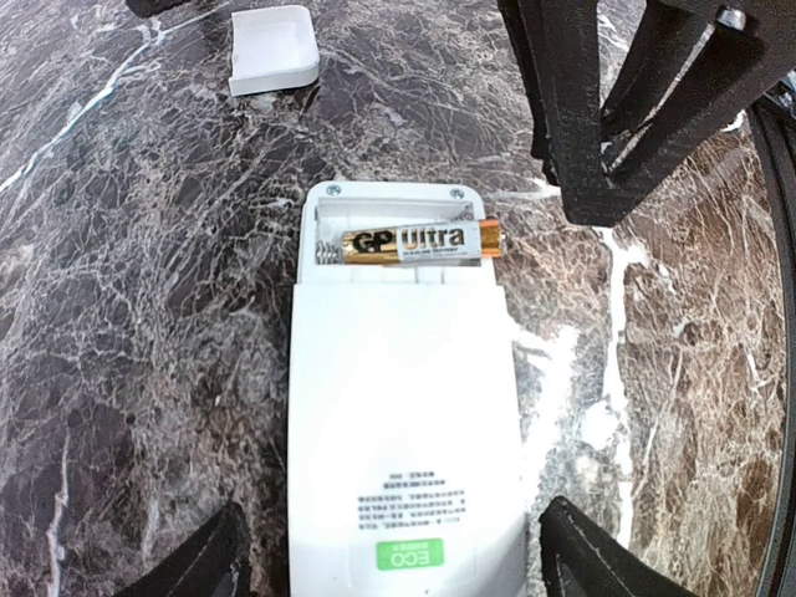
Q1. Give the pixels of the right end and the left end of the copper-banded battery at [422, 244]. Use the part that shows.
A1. [502, 237] and [342, 252]

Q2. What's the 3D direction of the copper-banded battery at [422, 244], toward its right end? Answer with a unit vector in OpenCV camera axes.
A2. x=0.99, y=-0.08, z=-0.14

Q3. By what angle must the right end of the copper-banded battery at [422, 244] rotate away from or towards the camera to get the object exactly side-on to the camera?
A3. turn it 5 deg away from the camera

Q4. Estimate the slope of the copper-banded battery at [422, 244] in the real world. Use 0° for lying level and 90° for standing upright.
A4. 15 deg

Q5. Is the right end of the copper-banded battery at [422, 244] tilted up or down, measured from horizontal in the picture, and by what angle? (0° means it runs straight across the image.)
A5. 5 deg up

